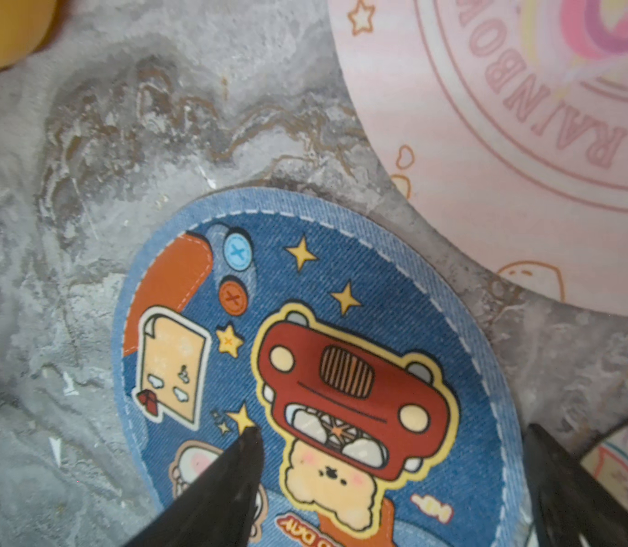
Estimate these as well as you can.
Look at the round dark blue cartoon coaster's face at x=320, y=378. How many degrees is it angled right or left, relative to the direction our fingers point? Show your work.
Normal (right, down, forward): [-0.52, 0.20, -0.83]
Fingers: [0.24, -0.45, 0.86]
Result: 16 degrees left
